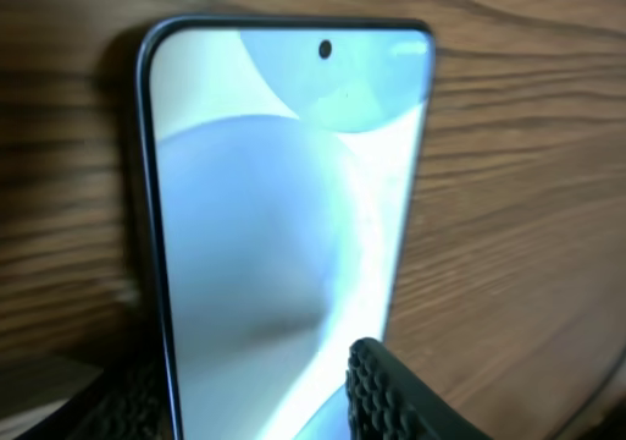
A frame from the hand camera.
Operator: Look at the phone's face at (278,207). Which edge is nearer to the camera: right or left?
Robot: left
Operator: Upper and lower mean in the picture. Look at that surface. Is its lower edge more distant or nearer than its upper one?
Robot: more distant
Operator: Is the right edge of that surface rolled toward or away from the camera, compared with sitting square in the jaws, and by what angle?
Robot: away by 30 deg
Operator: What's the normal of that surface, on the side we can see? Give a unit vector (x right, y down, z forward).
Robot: [0.63, 0.33, -0.70]
